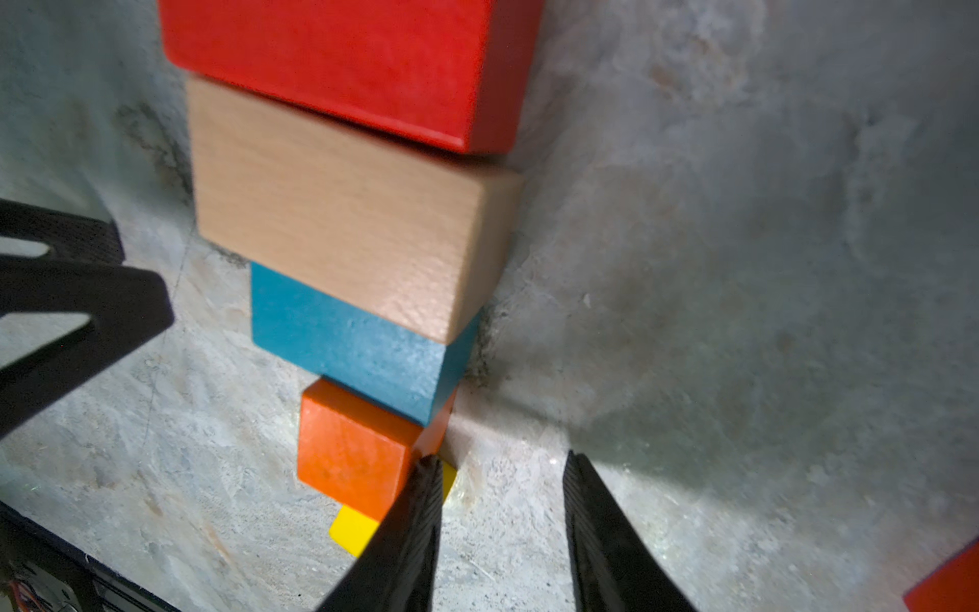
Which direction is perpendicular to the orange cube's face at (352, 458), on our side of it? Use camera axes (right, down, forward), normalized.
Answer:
[-0.29, 0.33, -0.90]
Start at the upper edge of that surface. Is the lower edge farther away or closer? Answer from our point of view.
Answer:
Farther away
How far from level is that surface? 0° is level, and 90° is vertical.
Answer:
2 degrees
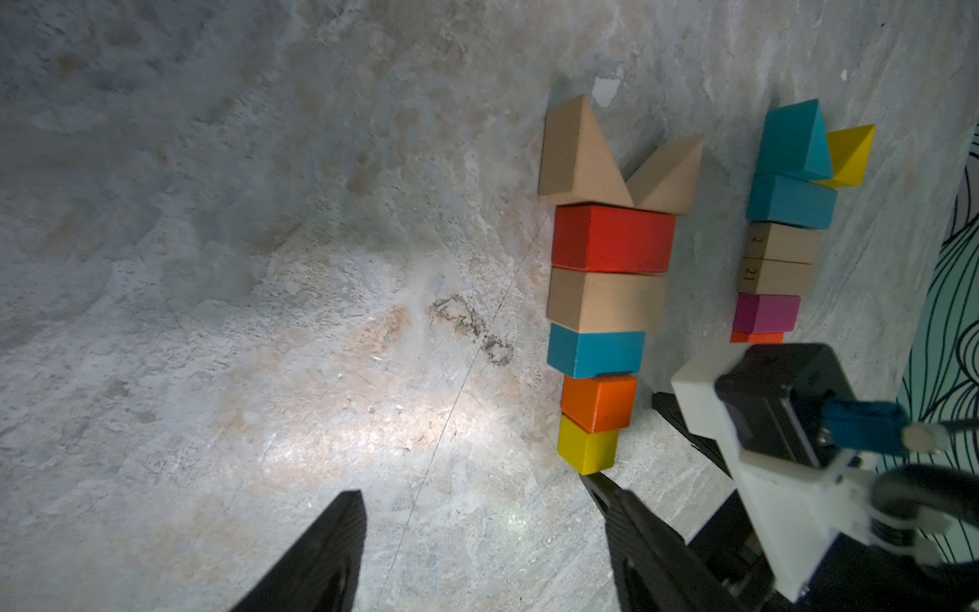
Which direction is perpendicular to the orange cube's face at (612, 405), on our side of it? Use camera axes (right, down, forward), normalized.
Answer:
[0.41, 0.18, -0.89]
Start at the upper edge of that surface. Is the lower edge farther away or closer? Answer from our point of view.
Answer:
Farther away
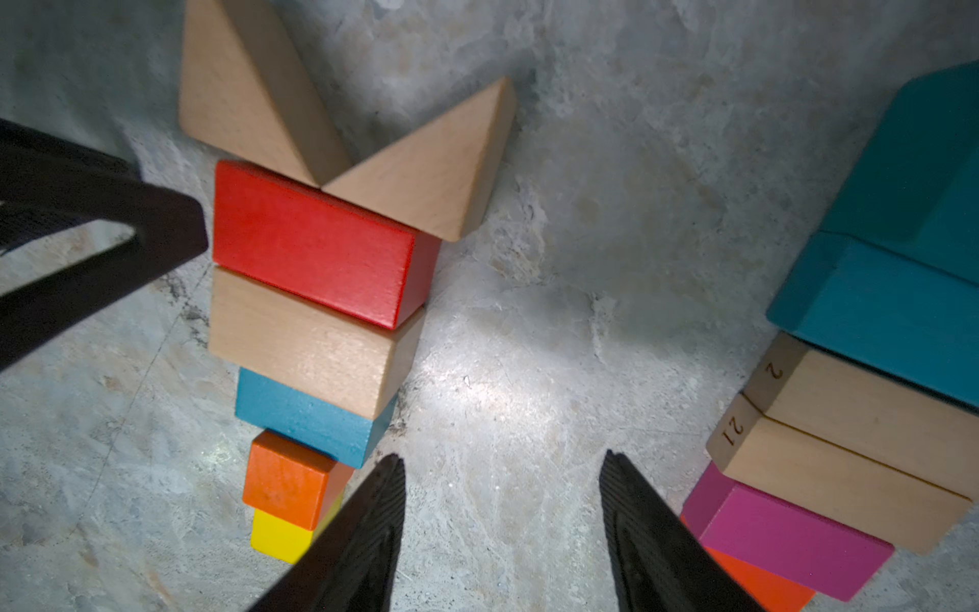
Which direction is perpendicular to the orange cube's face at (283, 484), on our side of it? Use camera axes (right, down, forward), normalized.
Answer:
[-0.09, 0.29, -0.95]
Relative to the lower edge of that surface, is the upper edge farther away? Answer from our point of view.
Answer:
Nope
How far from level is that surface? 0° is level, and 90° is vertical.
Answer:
2 degrees
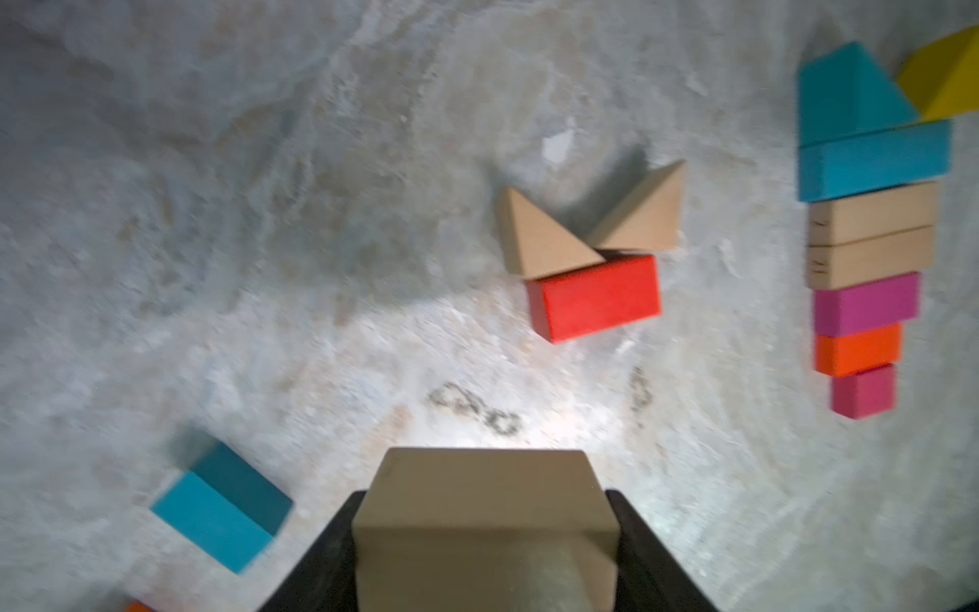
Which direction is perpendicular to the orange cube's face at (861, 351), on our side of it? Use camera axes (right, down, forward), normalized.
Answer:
[0.14, 0.15, -0.98]
